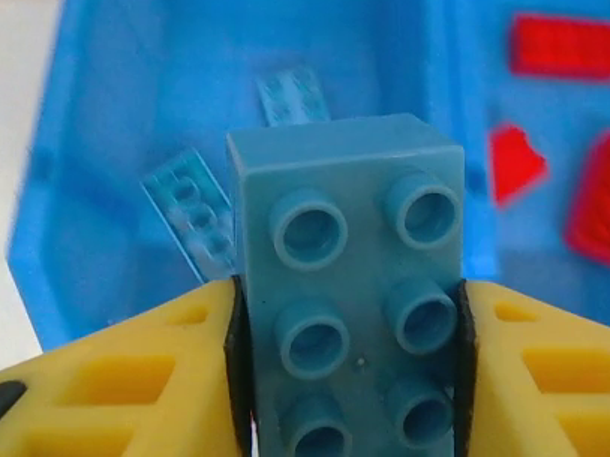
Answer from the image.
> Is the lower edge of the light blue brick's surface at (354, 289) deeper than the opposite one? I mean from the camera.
Yes
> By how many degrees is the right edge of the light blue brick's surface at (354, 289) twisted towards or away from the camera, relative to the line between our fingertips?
10 deg away from the camera
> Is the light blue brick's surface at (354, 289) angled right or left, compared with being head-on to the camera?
Right
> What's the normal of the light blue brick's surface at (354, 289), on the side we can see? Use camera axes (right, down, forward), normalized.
(0.09, 0.33, -0.94)
